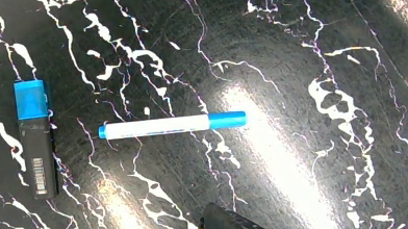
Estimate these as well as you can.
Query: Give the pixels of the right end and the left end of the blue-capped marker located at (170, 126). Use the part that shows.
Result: (246, 117) and (99, 133)
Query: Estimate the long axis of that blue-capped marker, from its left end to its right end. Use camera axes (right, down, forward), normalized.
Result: [0.99, -0.10, 0.08]
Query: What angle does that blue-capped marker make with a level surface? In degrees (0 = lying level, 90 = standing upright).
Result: 1°.
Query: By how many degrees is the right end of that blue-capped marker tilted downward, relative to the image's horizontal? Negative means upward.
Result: -6
